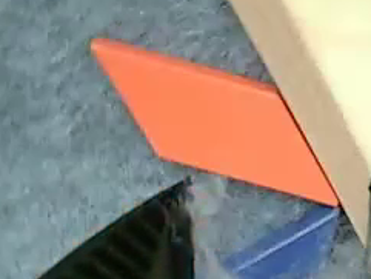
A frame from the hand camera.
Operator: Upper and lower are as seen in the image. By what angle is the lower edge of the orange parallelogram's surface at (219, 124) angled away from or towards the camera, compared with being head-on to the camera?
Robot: 19° away
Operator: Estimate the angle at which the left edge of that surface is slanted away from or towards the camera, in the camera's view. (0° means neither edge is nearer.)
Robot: 5° away
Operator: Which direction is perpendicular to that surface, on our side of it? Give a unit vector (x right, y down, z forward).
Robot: [-0.13, 0.35, -0.93]
